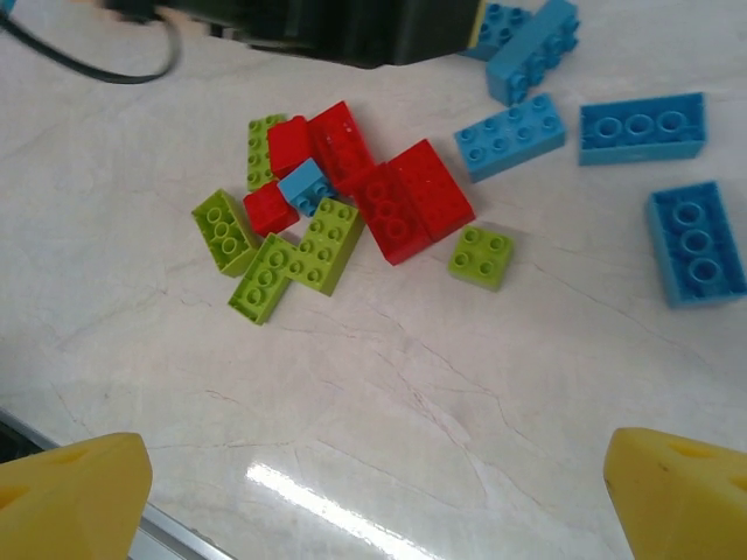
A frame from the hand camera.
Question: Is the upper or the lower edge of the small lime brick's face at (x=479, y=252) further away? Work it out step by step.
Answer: Normal (right, down, forward): [-0.33, -0.24, -0.91]
Result: The upper edge.

